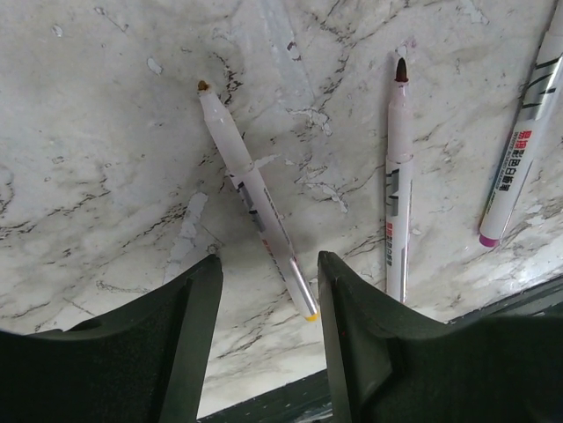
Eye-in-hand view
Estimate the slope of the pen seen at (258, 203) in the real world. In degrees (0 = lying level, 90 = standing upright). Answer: 3°
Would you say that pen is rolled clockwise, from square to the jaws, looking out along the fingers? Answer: no
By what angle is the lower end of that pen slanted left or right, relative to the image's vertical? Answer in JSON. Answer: {"direction": "right", "degrees": 25}
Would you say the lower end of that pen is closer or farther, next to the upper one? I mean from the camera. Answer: farther
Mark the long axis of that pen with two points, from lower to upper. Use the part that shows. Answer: (313, 320) and (200, 81)
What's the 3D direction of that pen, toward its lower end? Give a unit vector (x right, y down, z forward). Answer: [0.31, 0.73, 0.61]
